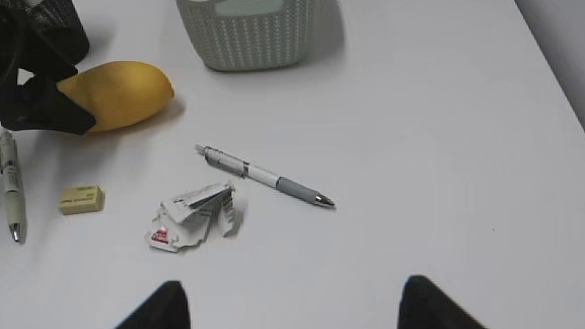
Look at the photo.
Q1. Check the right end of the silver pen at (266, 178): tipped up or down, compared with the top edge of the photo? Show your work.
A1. Ends: right (335, 206); left (194, 149)
Result: down

